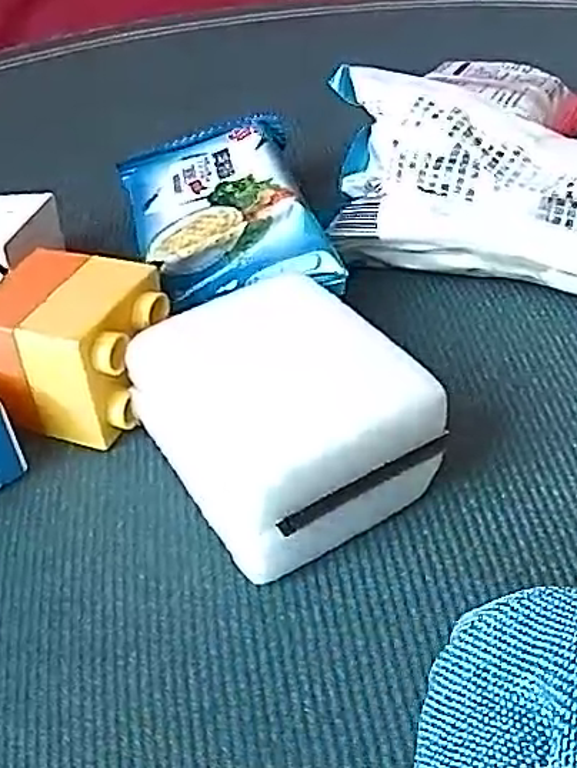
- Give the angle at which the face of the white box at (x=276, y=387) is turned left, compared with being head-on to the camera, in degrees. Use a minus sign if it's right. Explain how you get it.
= Normal (right, down, forward): (-0.08, -0.75, -0.66)
Result: 8
